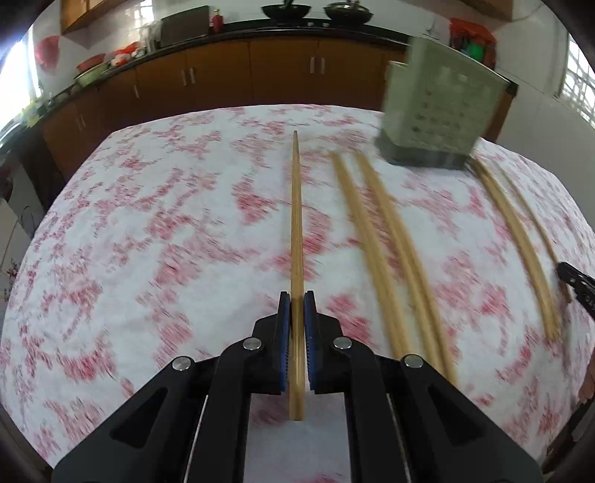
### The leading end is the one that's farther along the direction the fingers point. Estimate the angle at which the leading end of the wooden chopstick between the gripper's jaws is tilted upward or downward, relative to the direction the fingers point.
Up by 37°

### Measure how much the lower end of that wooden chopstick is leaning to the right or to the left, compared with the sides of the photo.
Right by 1°

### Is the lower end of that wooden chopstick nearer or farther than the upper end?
Nearer

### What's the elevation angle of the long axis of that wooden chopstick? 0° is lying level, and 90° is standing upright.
1°

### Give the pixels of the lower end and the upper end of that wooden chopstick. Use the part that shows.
(x=298, y=420) and (x=295, y=130)

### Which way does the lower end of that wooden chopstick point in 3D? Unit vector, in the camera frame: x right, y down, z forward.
[0.01, 0.79, -0.61]

